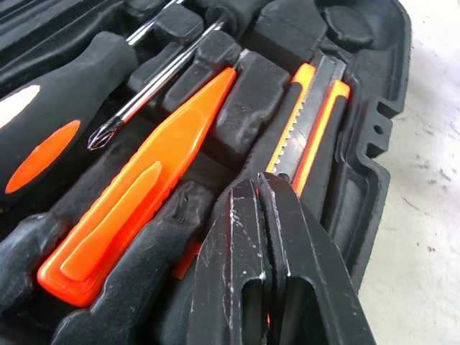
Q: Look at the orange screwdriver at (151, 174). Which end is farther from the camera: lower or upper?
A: Upper.
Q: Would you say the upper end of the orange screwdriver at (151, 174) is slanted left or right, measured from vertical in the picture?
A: Right.
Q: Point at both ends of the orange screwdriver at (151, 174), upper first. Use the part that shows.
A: (233, 68) and (57, 296)
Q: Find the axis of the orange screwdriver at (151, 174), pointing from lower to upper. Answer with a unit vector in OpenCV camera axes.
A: [0.47, -0.76, 0.44]
